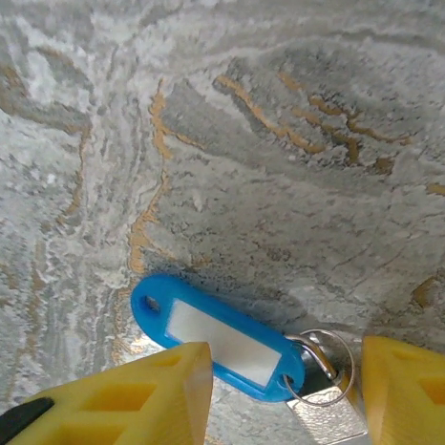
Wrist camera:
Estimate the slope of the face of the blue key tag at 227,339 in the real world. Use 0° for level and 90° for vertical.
5 degrees

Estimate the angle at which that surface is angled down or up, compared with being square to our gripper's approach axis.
up by 10 degrees

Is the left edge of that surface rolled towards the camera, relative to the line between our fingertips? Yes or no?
no

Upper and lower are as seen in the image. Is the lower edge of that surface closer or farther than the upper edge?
farther

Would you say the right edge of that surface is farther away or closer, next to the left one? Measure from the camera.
closer

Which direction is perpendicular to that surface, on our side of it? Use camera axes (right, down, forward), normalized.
(-0.36, 0.28, -0.89)

